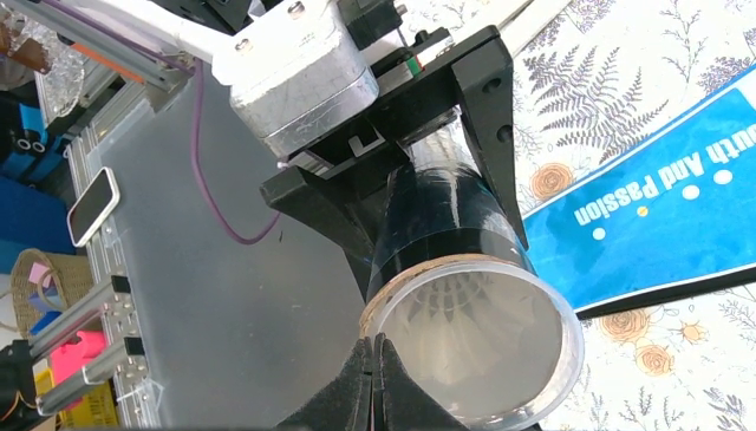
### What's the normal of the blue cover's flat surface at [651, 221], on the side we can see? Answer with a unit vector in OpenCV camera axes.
(-0.44, -0.24, -0.86)

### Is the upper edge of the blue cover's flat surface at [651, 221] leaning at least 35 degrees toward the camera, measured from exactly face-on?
Nope.

